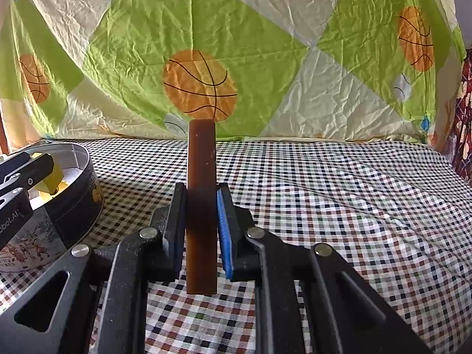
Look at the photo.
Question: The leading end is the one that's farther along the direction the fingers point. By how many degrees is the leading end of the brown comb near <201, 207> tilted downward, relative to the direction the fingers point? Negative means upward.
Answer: -50

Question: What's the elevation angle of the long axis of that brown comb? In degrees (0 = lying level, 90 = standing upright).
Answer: 46 degrees.

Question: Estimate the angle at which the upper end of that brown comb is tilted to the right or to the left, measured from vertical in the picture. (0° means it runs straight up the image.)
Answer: 1 degree to the right.

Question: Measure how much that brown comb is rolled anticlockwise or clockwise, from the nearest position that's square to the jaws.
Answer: 1 degree clockwise.

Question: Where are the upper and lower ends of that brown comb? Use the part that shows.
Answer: <202, 119> and <200, 295>

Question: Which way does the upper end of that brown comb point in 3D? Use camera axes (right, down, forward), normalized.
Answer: (-0.04, -0.97, 0.24)

